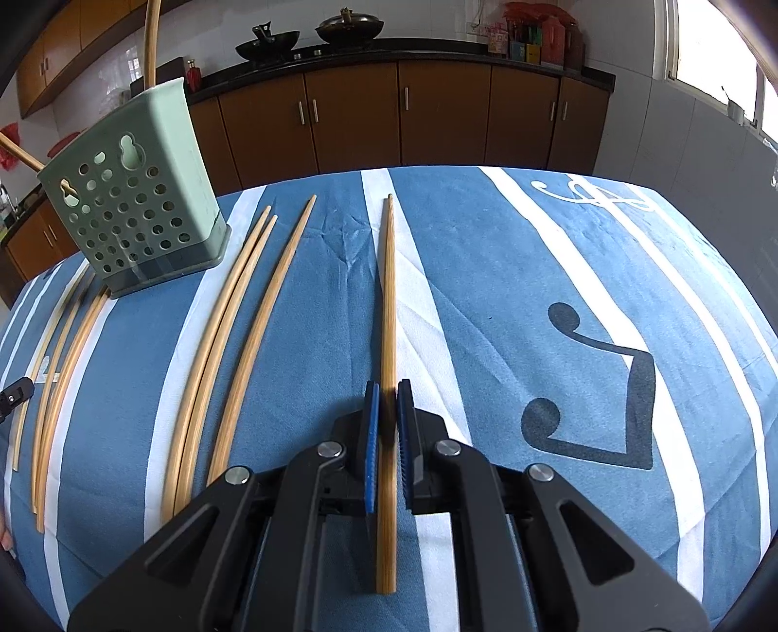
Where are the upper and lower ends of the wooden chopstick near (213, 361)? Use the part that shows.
(275, 215) and (181, 515)
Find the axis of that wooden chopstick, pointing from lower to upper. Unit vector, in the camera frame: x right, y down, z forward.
[-0.02, -0.77, 0.64]
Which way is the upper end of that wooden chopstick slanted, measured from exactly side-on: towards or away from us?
Away from us.
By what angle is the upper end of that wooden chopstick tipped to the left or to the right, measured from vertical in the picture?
17° to the right.
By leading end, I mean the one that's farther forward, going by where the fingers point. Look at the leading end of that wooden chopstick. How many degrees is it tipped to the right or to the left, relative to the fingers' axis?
1° to the left.
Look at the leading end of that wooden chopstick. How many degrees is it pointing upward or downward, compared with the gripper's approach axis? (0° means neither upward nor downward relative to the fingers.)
35° upward.
